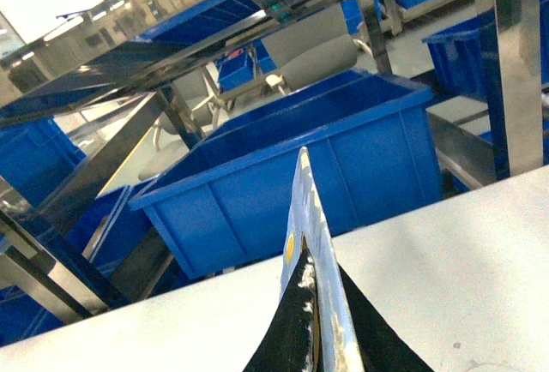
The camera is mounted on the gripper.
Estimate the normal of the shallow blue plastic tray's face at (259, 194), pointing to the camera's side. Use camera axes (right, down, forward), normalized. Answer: [-0.08, 0.43, -0.90]
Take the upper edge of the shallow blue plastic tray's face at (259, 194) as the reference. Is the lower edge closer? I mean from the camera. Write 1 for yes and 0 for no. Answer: 0
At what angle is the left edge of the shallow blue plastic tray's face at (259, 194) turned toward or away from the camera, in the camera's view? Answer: away by 8°
